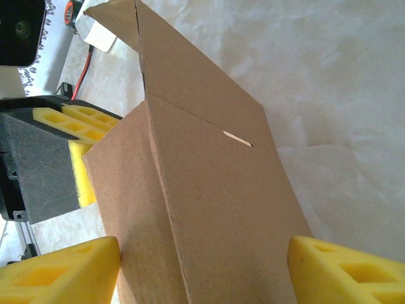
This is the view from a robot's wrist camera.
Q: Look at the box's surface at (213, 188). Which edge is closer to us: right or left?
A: left
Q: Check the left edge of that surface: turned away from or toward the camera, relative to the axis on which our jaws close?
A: toward
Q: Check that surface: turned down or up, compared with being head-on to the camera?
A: up
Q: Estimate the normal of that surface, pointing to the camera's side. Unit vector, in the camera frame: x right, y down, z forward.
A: (0.78, -0.39, -0.49)
